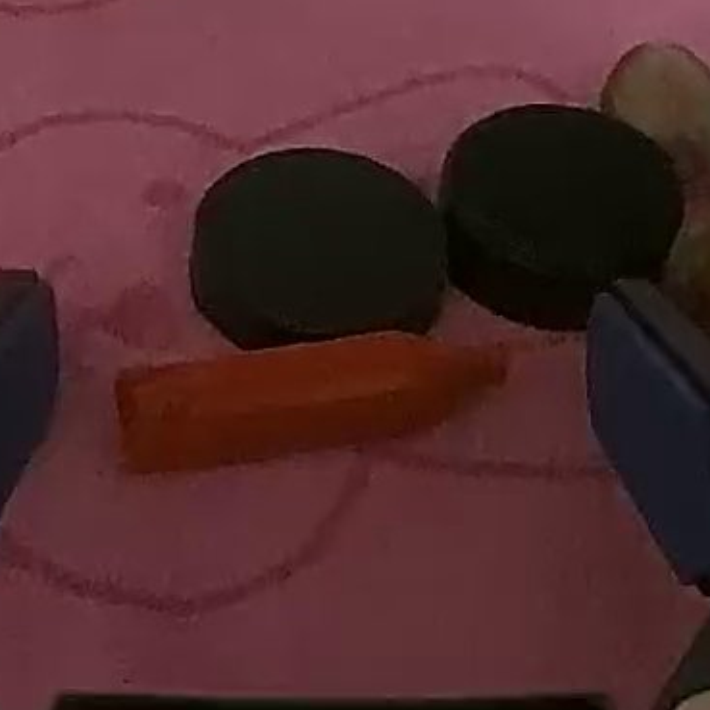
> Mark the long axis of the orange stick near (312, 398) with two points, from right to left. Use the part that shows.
(510, 364) and (114, 427)
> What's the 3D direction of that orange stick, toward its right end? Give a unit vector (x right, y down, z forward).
x=0.97, y=-0.16, z=0.18
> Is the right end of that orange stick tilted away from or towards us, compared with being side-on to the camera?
away
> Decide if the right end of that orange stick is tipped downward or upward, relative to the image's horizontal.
up
